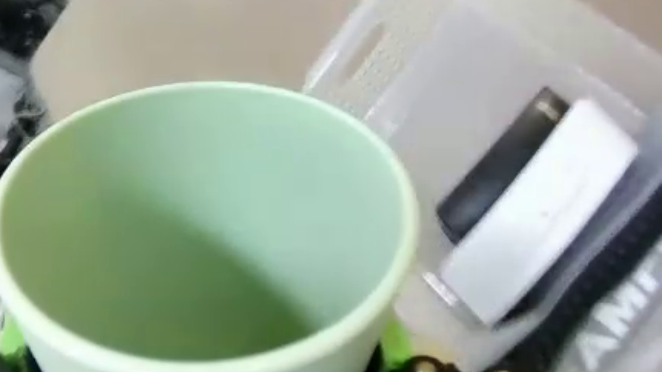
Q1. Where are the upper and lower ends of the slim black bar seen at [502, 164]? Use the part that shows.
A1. [559, 94] and [441, 231]

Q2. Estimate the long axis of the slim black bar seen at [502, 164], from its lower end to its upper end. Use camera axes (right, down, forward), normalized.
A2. x=0.71, y=-0.70, z=0.03

